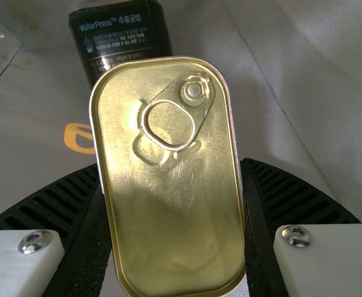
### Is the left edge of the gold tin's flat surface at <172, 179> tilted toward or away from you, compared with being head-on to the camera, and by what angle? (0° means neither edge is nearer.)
2 degrees away from me

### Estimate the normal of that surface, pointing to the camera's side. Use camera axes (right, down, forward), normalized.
[0.00, 0.03, -1.00]

